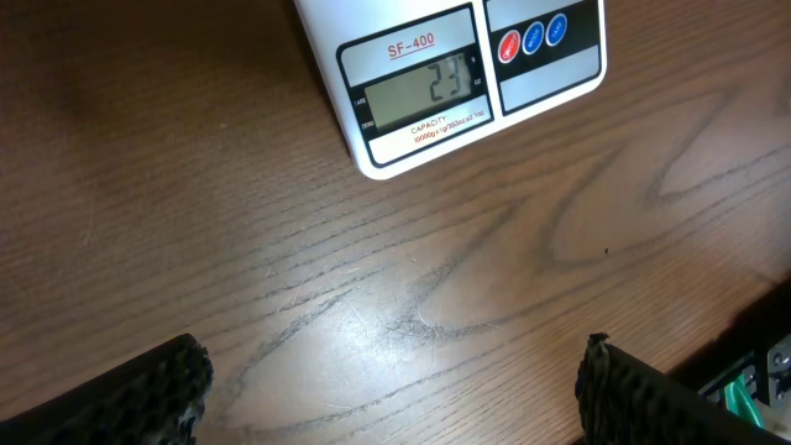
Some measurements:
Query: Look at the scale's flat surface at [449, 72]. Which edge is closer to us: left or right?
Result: Left
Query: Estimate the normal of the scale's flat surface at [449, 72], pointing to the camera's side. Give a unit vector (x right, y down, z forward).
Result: x=0.38, y=0.31, z=-0.87
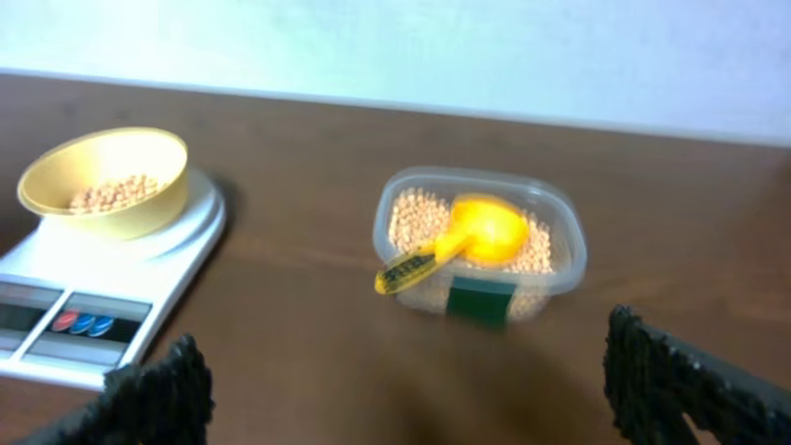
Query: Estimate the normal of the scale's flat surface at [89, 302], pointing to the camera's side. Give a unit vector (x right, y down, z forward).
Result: x=0.05, y=-0.67, z=-0.74
